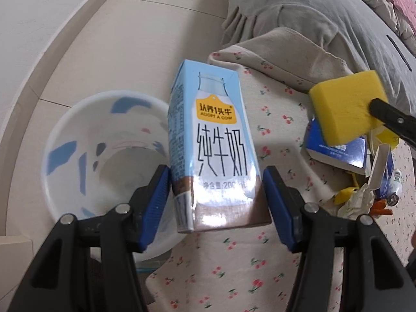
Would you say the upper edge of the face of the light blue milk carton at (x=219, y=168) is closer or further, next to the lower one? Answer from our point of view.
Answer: further
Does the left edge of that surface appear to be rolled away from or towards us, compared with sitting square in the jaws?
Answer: towards us
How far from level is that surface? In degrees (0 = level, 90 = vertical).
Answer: 8°
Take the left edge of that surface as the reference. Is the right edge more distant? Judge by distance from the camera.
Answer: yes
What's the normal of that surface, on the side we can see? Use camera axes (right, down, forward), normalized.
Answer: (0.29, -0.37, -0.88)
